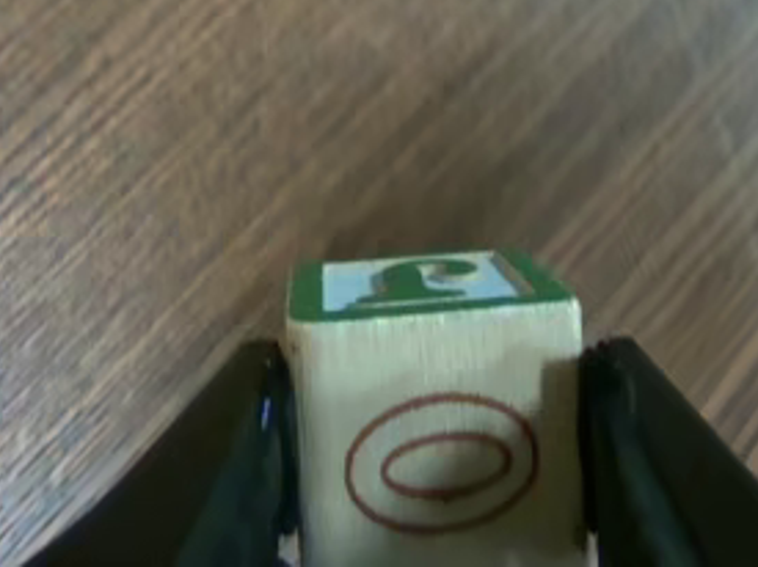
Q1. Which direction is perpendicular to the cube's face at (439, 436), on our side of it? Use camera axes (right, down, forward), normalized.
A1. [0.10, 0.32, -0.94]

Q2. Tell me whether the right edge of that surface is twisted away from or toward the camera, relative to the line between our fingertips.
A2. Away from the camera

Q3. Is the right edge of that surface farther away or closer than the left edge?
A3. Farther away

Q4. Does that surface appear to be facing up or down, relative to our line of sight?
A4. Down

